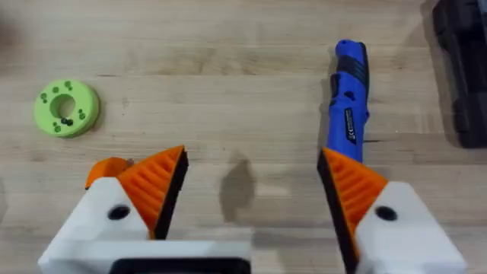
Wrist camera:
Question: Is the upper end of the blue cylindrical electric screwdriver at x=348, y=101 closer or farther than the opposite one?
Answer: Farther.

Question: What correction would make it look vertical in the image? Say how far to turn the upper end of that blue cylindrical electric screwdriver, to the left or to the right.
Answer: Turn it to the left by 5°.

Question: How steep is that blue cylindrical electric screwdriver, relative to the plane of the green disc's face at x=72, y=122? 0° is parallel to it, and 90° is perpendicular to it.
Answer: 4°.

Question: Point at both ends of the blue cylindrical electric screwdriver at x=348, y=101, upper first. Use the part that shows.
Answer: x=354, y=39 and x=342, y=160

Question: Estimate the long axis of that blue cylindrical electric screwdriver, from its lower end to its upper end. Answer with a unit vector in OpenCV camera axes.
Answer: [0.18, -0.95, 0.24]

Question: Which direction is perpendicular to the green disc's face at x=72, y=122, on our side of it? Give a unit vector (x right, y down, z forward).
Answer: [-0.02, -0.17, -0.99]

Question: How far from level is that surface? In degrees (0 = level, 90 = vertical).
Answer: 0°.

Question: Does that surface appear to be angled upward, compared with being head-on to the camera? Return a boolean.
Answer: True

